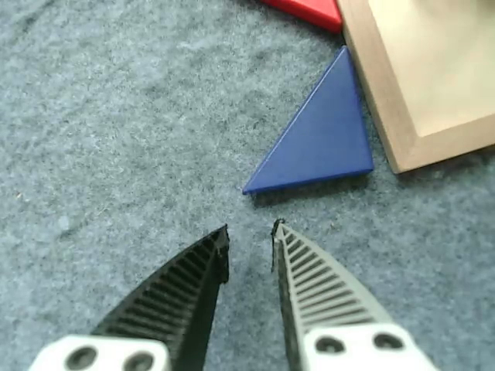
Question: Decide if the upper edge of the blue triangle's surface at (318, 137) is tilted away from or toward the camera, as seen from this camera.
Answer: away from the camera

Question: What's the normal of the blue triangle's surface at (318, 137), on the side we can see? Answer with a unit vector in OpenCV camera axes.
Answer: x=-0.14, y=-0.10, z=-0.99

